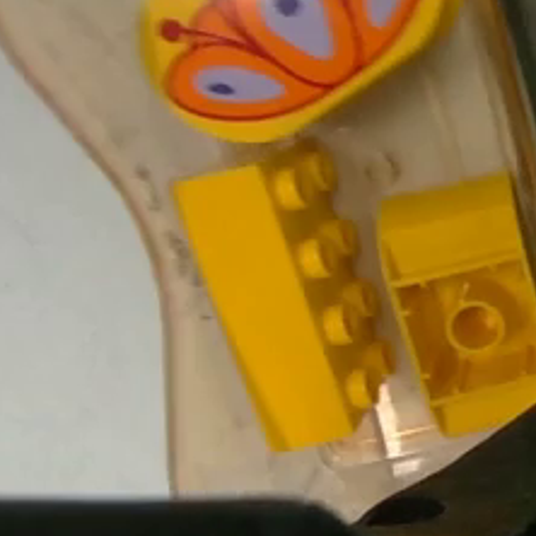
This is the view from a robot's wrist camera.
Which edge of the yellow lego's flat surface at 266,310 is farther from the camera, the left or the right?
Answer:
left
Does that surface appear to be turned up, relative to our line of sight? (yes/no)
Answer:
no
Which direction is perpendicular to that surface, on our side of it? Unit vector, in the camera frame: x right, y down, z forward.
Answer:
x=-0.29, y=0.29, z=-0.91
